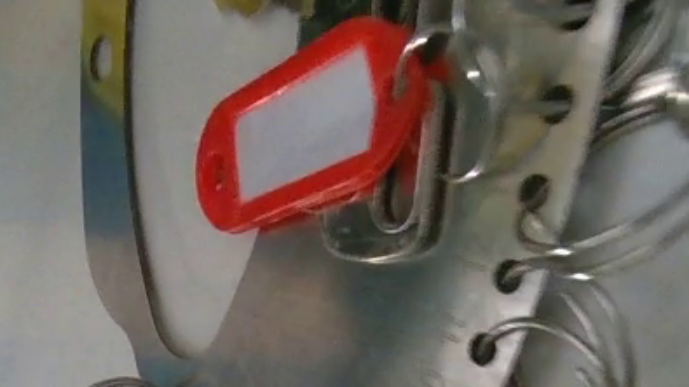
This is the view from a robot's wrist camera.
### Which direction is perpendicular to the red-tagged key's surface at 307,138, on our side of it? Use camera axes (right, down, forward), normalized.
(-0.68, -0.12, -0.72)

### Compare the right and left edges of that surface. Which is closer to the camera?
Right

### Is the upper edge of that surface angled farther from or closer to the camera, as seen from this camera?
Farther

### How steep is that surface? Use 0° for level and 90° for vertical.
3 degrees

